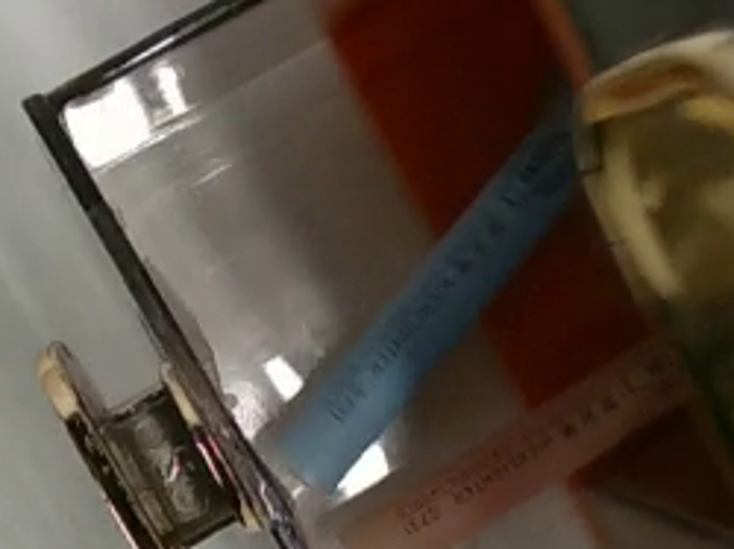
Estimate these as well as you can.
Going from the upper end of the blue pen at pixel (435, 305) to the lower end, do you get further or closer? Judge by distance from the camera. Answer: Further
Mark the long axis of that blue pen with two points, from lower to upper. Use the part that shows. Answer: (294, 473) and (588, 123)
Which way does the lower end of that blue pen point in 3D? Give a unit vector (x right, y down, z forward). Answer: (-0.61, 0.76, 0.24)
